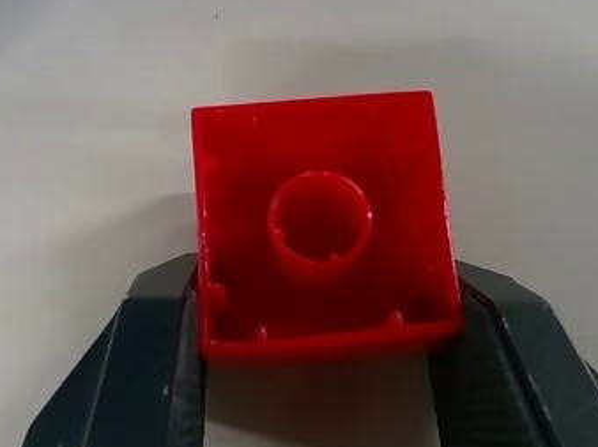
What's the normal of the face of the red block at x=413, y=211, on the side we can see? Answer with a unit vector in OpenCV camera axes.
(-0.08, -0.19, -0.98)
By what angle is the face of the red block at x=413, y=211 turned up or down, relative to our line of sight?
Up by 12 degrees
